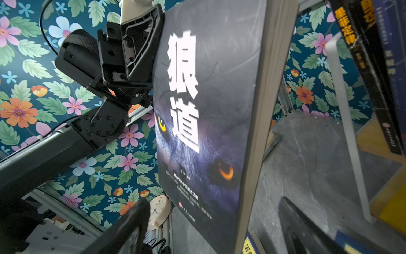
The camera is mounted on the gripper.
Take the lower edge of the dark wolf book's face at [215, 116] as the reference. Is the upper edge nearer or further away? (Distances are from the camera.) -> nearer
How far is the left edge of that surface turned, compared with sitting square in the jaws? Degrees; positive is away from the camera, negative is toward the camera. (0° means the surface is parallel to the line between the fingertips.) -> 47
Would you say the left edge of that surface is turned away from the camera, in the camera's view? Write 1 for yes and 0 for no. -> 1
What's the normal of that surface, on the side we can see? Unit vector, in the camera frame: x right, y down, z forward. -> x=-0.76, y=0.21, z=-0.61
